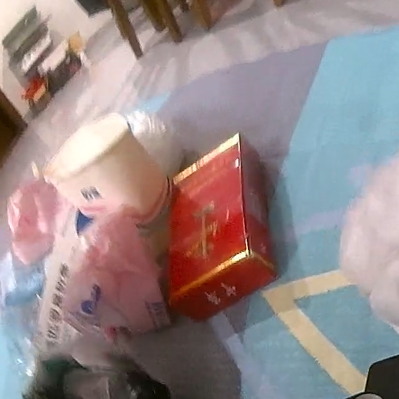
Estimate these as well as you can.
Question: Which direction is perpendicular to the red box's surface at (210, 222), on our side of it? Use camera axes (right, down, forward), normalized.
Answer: [-0.62, -0.56, -0.56]

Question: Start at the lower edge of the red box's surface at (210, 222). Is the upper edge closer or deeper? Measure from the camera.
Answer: Deeper.

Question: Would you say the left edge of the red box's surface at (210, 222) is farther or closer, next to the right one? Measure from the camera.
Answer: Farther.

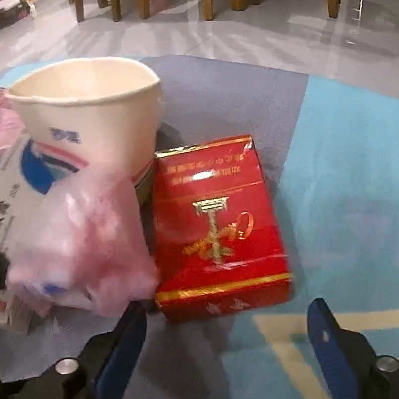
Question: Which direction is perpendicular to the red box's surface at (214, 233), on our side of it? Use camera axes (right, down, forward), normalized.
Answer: [-0.14, -0.55, -0.82]

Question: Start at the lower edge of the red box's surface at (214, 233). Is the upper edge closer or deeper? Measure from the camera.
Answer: Deeper.

